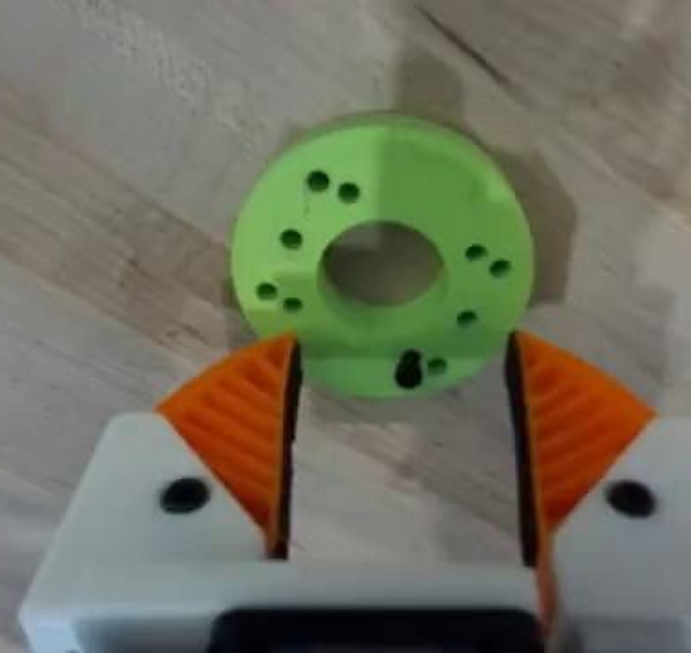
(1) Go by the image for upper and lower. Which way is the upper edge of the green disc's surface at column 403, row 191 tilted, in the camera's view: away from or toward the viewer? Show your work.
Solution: Normal (right, down, forward): [-0.06, 0.52, -0.85]
Result: toward the viewer
